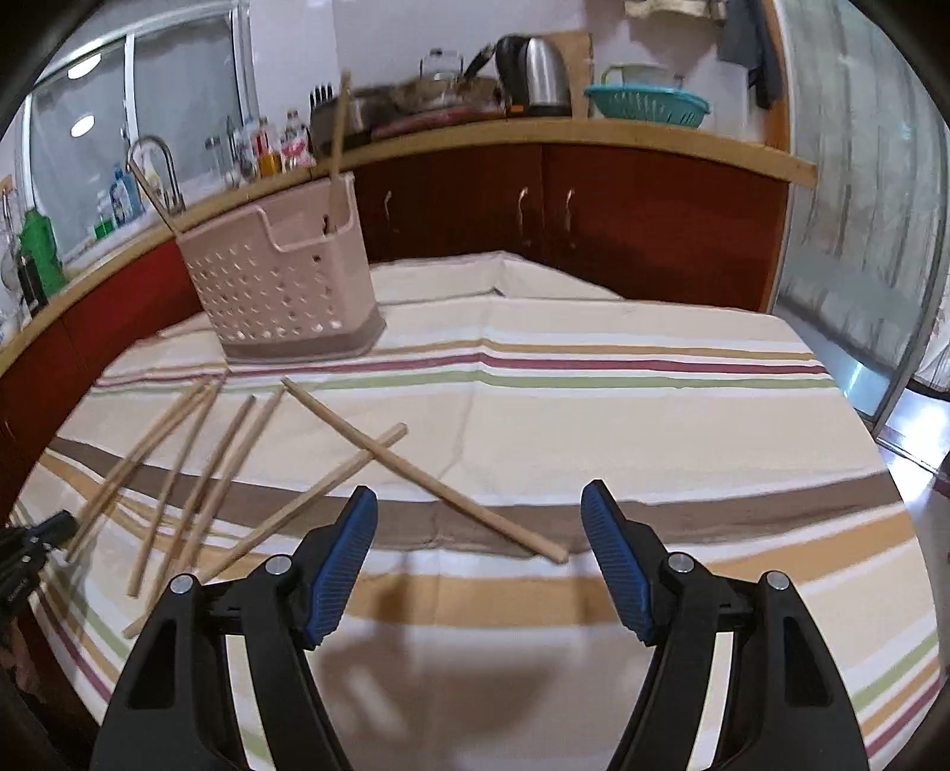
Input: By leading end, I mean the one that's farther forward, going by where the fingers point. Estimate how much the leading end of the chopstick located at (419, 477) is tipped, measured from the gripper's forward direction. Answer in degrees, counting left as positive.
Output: 54
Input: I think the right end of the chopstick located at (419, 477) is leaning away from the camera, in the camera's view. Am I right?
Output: No
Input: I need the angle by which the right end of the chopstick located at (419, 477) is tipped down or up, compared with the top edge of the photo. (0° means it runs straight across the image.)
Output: 32 degrees down
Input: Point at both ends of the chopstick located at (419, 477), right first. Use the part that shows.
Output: (566, 560) and (280, 381)
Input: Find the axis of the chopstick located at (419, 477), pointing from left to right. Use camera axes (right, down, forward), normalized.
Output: [0.79, 0.31, -0.52]
